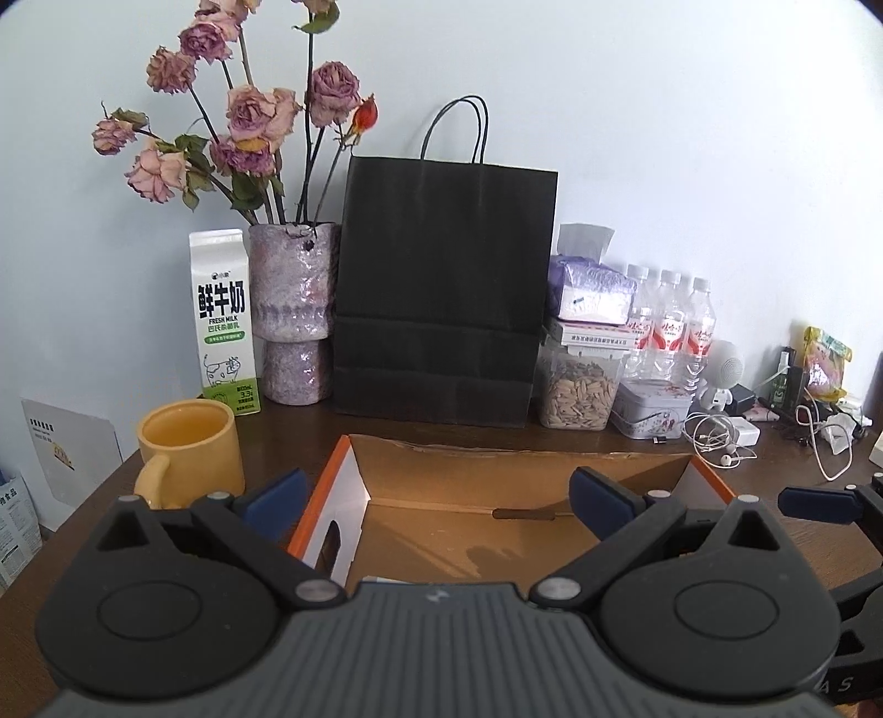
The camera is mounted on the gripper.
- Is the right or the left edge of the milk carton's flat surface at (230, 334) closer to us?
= Left
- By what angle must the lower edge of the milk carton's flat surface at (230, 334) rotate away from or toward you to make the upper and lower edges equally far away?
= Turn it toward me by 13 degrees
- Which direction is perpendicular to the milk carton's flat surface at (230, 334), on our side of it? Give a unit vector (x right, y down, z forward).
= x=0.60, y=0.28, z=-0.75
